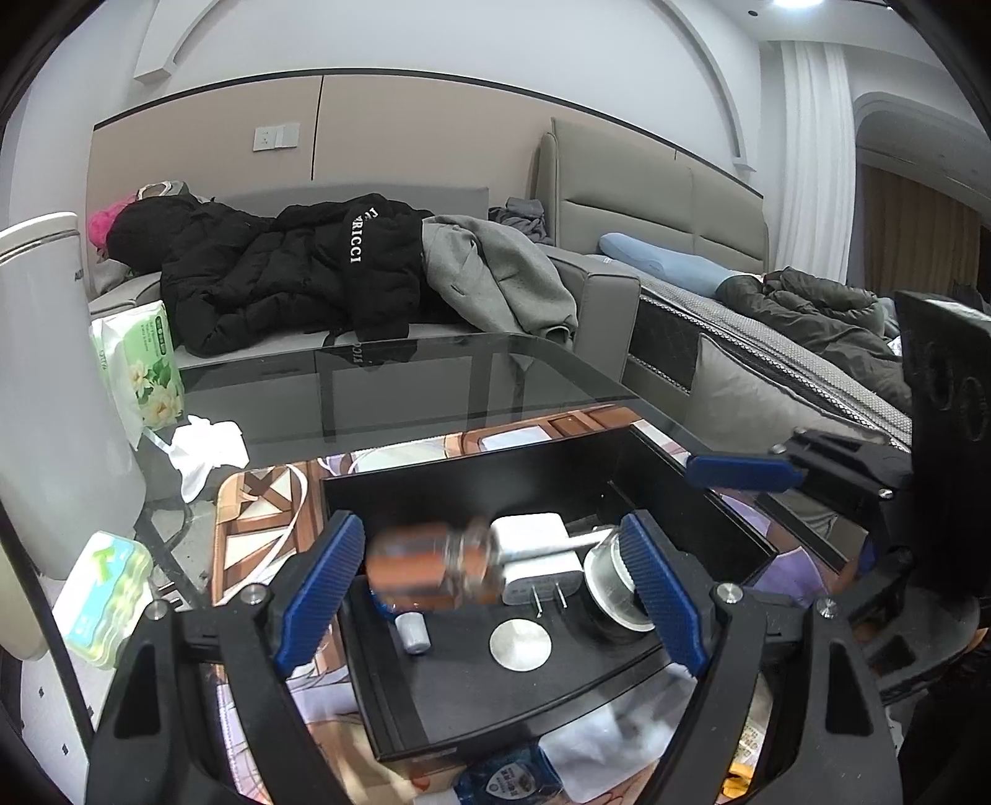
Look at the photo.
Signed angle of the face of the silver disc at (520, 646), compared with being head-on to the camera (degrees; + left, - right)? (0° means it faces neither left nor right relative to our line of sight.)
-11

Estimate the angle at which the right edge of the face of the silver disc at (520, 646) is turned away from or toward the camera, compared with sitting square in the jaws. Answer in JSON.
{"direction": "away", "degrees": 6}

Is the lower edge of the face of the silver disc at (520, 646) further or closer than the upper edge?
closer

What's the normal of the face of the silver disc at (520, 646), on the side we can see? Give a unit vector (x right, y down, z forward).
(0.12, -0.86, -0.49)

